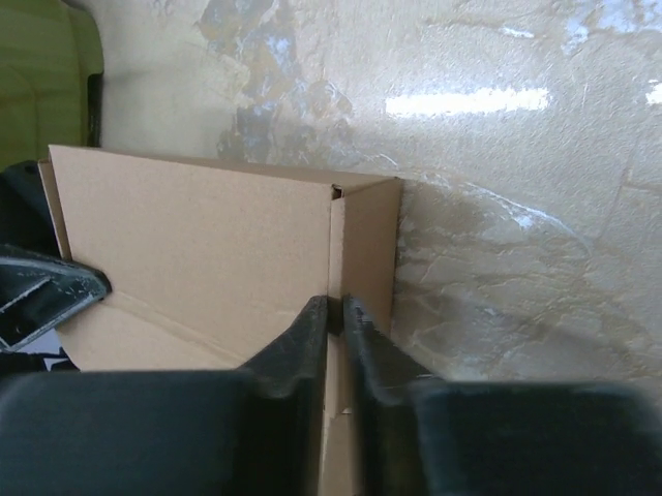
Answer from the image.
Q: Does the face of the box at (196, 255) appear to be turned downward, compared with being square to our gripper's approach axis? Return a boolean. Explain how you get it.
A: Normal (right, down, forward): (-0.51, 0.26, -0.82)
Fingers: (0.01, -0.76, 0.65)
Result: false
